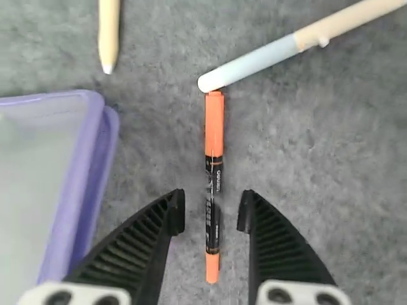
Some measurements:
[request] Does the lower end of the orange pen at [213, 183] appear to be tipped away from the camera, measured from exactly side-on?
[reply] yep
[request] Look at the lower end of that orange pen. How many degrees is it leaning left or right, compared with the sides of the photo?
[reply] 0 degrees
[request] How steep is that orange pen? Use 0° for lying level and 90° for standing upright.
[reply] 2 degrees
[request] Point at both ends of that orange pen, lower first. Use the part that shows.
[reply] [213, 283] and [214, 91]
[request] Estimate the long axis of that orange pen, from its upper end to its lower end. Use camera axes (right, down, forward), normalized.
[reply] (0.00, 0.96, 0.28)
